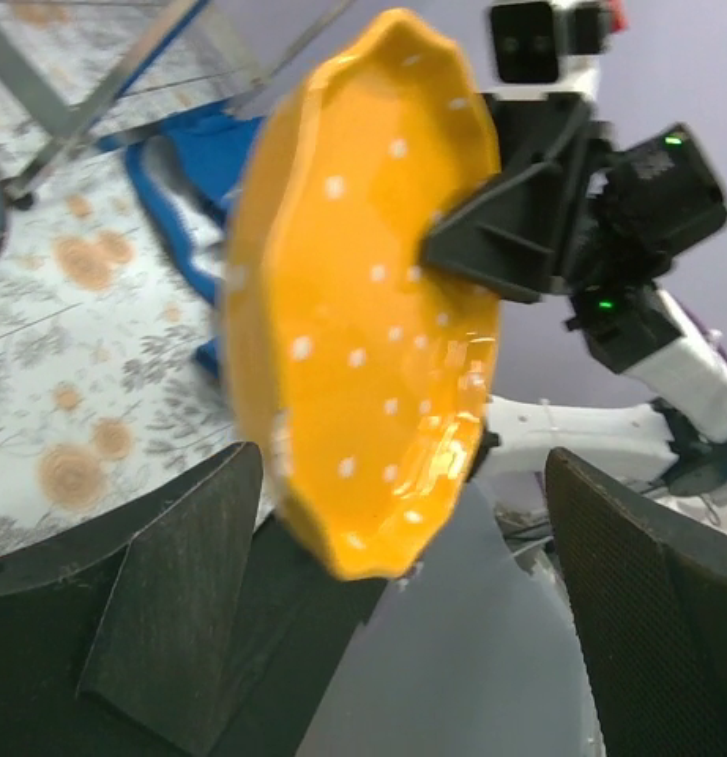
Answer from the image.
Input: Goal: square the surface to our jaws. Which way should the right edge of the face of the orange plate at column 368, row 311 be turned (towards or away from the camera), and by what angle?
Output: Turn it towards the camera by 64 degrees.
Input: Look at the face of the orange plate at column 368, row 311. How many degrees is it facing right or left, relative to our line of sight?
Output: Right by 60 degrees.
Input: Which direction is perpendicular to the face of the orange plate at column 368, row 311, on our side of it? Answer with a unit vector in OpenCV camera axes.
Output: [0.86, 0.12, -0.49]
